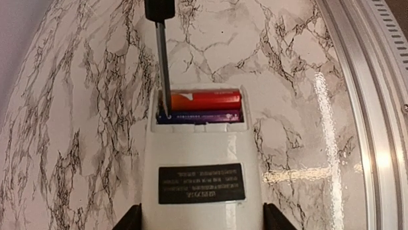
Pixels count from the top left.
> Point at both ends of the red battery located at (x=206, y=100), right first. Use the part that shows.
(x=241, y=99) and (x=171, y=101)
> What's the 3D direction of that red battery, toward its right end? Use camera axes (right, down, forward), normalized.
x=1.00, y=-0.02, z=0.05
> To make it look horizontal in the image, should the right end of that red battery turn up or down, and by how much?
Turn it 1° down.
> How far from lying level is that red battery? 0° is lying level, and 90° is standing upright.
18°.
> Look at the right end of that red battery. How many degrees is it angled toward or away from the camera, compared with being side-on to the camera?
4° away.
